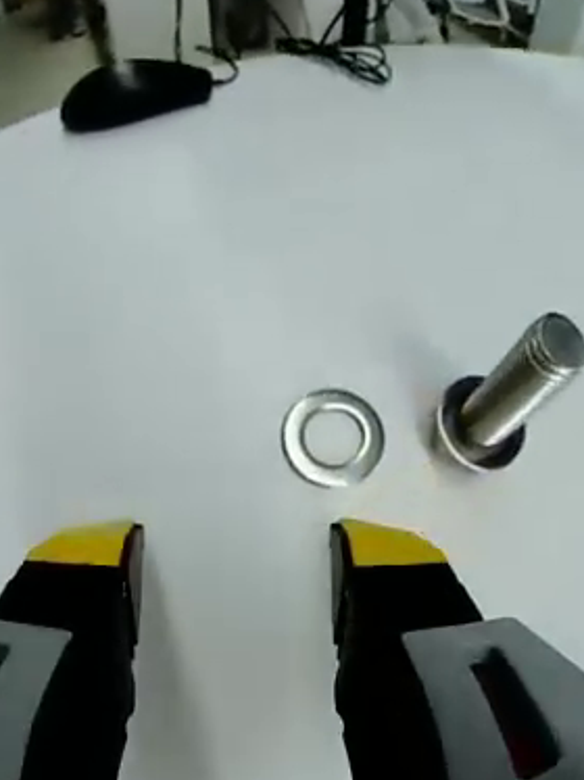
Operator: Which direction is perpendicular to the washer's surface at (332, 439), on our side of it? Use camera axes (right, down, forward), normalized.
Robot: x=0.06, y=-0.44, z=-0.90
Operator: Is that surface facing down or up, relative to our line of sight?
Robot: up
